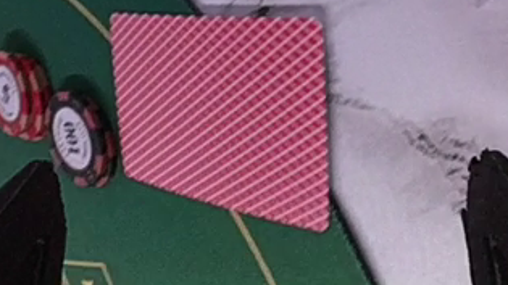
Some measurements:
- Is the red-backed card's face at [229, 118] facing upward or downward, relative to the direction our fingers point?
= Up
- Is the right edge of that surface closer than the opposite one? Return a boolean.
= True
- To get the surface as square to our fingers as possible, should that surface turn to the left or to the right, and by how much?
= Turn it 40 degrees right
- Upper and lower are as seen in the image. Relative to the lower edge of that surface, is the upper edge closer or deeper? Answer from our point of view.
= Closer
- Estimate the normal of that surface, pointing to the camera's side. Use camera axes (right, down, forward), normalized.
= [-0.60, 0.29, -0.75]
